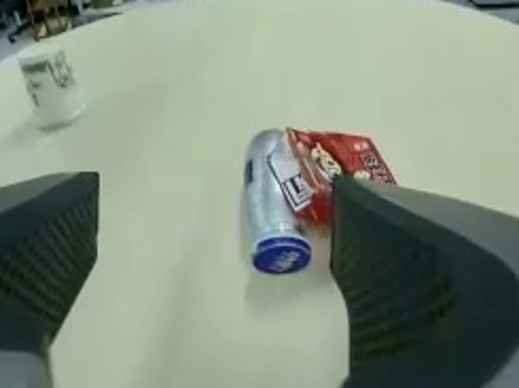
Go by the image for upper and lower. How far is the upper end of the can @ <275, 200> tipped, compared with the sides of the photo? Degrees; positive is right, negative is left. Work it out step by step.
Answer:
Ends: upper <268, 130>; lower <281, 273>
Result: -5
